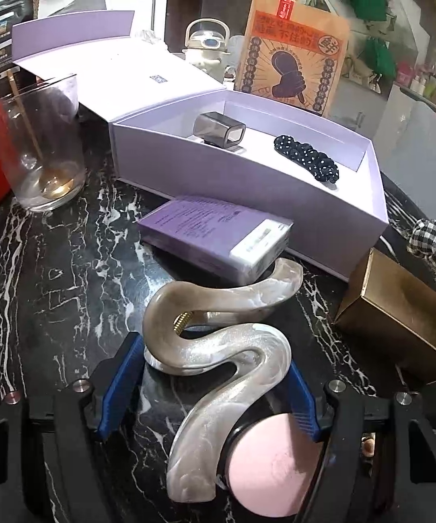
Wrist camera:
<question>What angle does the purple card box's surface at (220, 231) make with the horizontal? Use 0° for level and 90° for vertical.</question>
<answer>15 degrees</answer>
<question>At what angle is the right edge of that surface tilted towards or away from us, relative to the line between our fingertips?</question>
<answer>7 degrees towards us</answer>
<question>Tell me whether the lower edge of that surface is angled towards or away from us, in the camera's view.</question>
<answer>towards us</answer>
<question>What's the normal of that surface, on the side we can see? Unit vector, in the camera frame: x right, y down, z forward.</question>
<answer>(-0.08, -0.76, -0.65)</answer>
